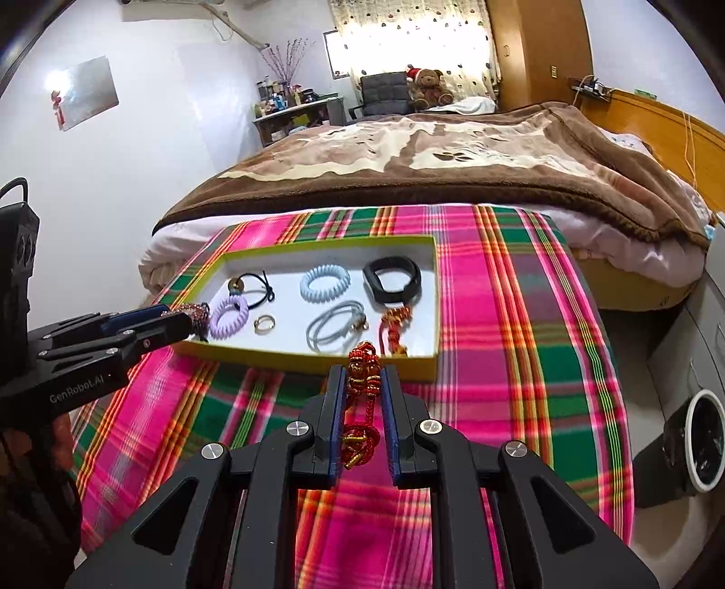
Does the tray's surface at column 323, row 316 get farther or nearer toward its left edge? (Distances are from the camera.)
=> Farther.
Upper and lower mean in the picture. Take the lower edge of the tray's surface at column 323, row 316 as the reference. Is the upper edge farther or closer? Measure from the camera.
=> Farther.
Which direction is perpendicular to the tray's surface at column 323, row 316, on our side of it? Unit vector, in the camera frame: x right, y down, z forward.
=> (-0.17, -0.72, -0.67)
